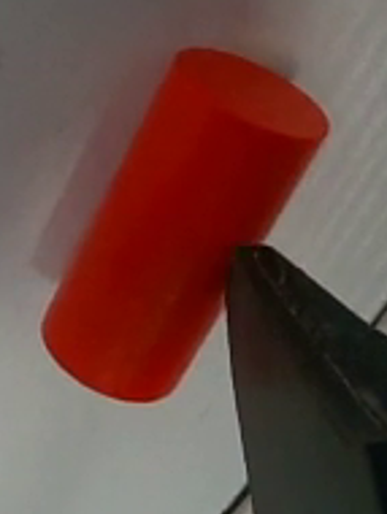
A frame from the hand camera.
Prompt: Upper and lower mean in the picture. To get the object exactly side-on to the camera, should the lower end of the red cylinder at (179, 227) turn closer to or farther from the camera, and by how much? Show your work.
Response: Ends: lower (94, 388); upper (264, 67)
Axis, upper to lower (right, down, forward): x=-0.43, y=0.78, z=0.46
Result: Turn it closer to the camera by 27°.

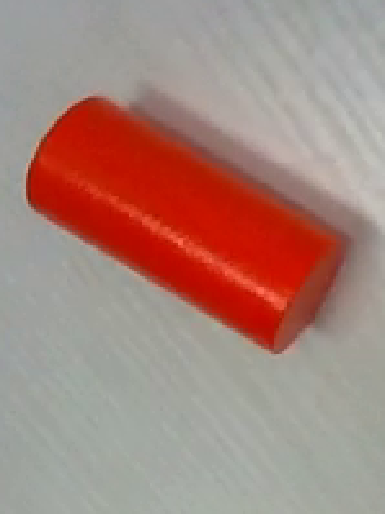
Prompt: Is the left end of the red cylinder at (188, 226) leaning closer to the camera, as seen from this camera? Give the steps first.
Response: Ends: left (42, 141); right (320, 303)
Axis, right to left (right, down, forward): x=-0.82, y=-0.49, z=0.29
Result: No.

